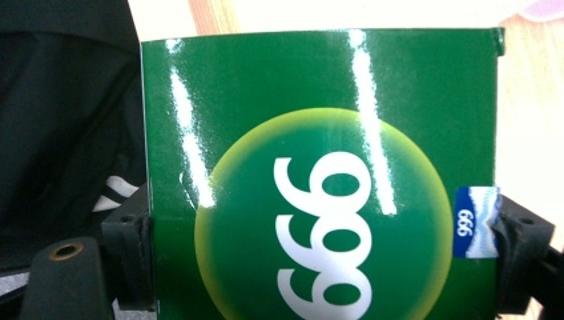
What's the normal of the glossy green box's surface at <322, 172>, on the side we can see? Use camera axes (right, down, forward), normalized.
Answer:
x=-0.04, y=0.09, z=-1.00
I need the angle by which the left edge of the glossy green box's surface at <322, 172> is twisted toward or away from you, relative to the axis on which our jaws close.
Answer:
3 deg away
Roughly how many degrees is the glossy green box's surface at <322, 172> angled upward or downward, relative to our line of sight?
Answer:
8 deg down
